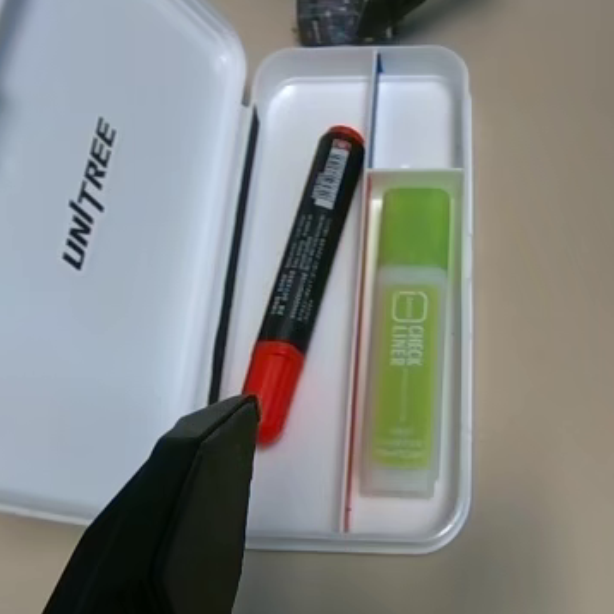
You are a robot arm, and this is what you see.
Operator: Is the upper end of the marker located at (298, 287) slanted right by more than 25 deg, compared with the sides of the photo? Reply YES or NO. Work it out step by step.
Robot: Ends: upper (345, 127); lower (254, 441)
Result: NO
